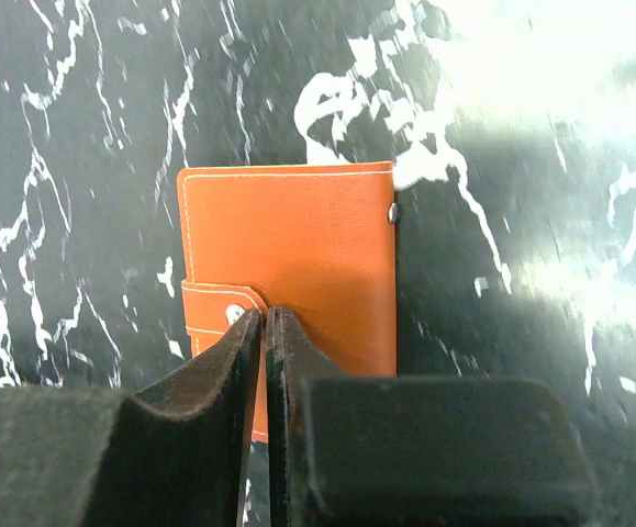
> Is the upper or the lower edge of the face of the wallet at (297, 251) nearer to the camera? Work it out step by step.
Normal (right, down, forward): [-0.30, 0.27, -0.91]
Result: upper
